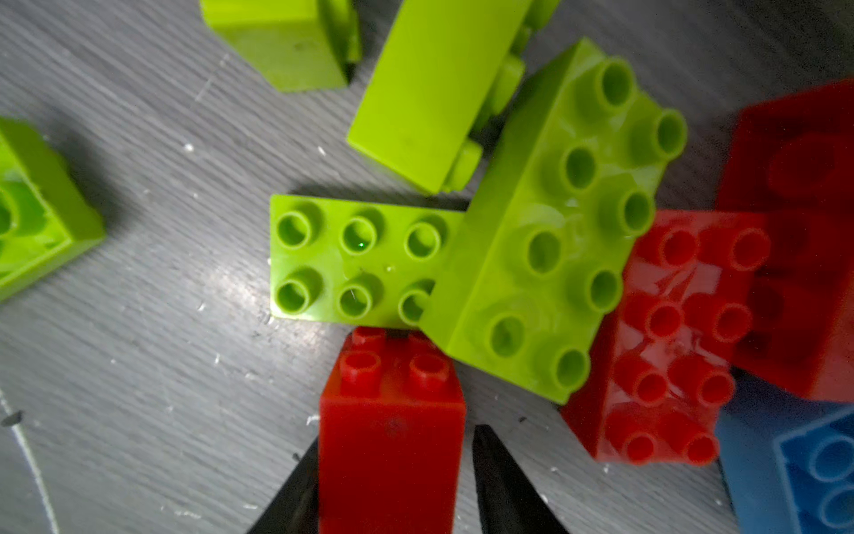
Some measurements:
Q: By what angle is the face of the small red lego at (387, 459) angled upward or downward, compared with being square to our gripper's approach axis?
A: 17° up.
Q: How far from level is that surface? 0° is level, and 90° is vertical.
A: 2°.
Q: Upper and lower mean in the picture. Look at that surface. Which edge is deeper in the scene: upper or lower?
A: Lower.
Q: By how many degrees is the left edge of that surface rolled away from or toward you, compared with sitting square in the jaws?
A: 1° toward.
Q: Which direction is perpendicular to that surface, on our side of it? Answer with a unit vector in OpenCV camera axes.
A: (0.08, 0.17, -0.98)
